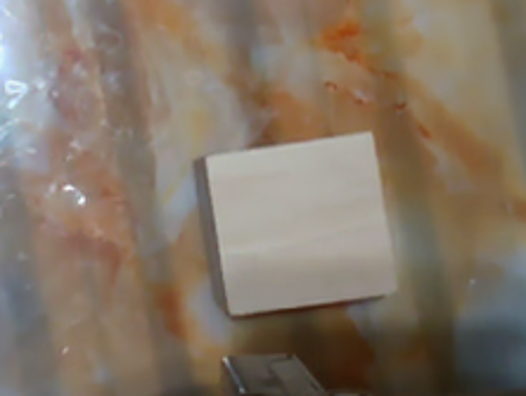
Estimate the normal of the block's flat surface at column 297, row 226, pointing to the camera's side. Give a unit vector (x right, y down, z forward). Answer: x=0.18, y=0.02, z=-0.98
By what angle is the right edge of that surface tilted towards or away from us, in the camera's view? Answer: 12 degrees away from us
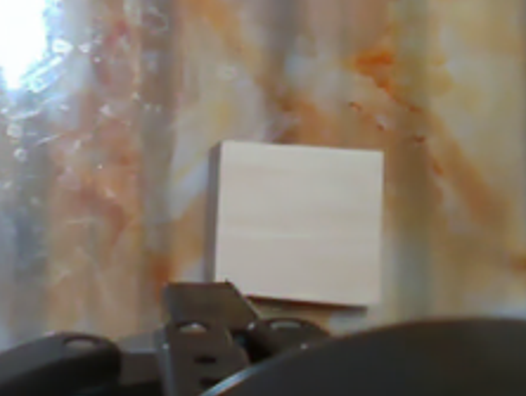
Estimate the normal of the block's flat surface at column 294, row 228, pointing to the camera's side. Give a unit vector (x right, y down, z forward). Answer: x=0.16, y=0.01, z=-0.99
